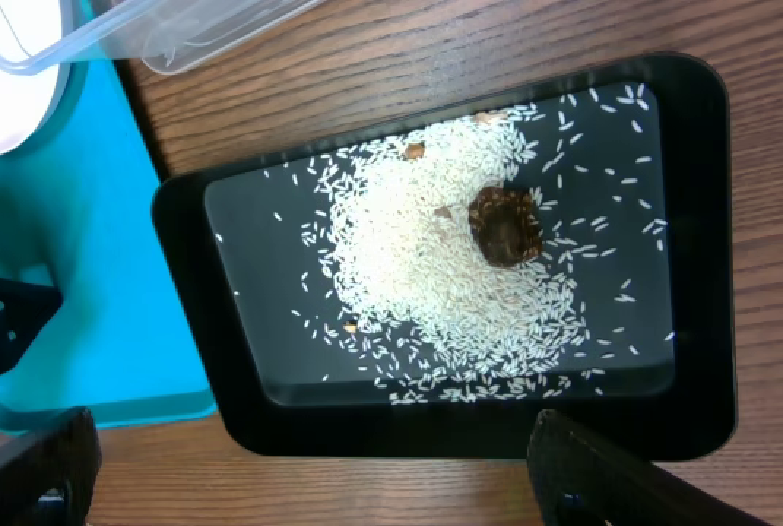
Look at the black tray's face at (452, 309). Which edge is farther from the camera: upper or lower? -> The lower edge
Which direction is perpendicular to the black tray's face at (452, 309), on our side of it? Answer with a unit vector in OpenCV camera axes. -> (-0.17, 0.33, -0.93)
